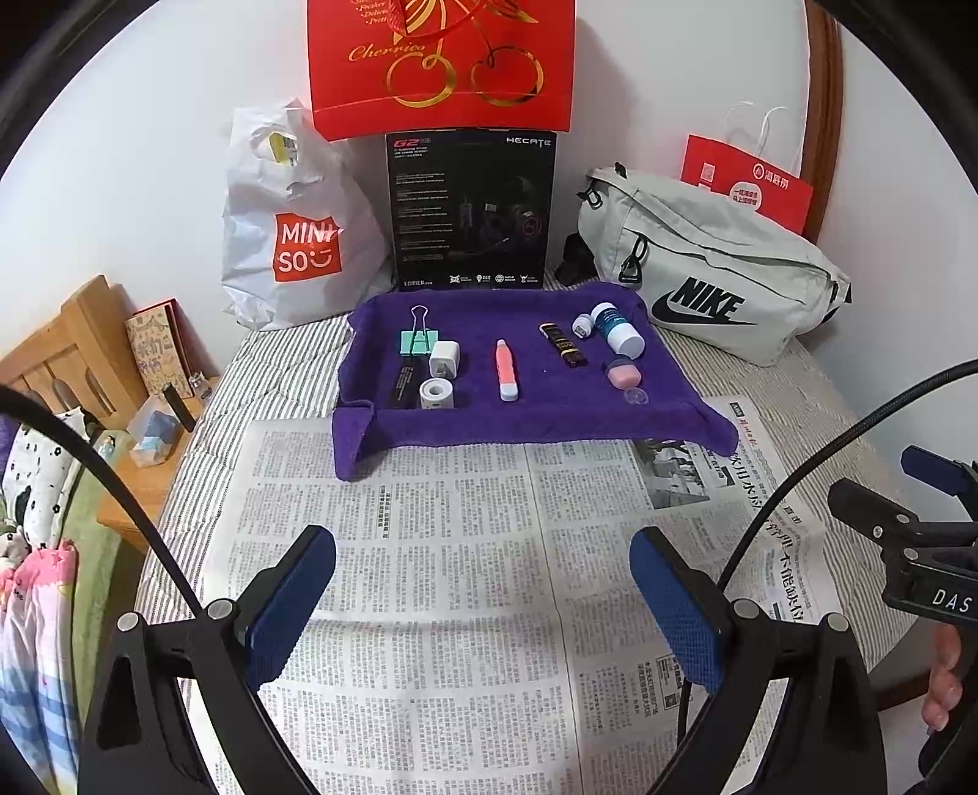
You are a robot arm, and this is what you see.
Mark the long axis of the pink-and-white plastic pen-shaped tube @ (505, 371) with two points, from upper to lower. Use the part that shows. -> (501, 339) and (510, 402)
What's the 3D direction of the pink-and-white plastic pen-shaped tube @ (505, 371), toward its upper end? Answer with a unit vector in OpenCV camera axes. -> (-0.06, -0.71, 0.71)
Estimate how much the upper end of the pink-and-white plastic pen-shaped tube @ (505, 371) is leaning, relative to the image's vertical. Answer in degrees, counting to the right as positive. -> -8
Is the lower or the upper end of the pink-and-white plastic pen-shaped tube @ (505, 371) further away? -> upper
